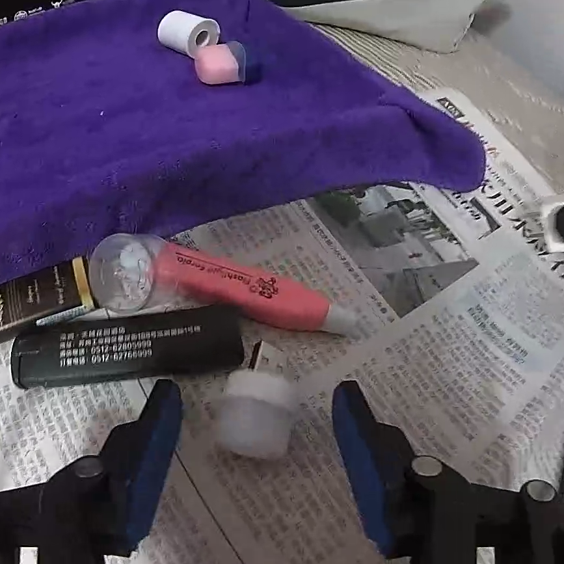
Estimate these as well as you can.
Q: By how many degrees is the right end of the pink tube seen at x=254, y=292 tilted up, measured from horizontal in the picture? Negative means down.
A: -19
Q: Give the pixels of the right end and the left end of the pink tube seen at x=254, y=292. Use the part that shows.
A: x=354, y=327 and x=154, y=258
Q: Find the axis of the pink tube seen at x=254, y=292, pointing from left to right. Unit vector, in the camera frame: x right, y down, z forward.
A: (0.95, 0.32, 0.03)
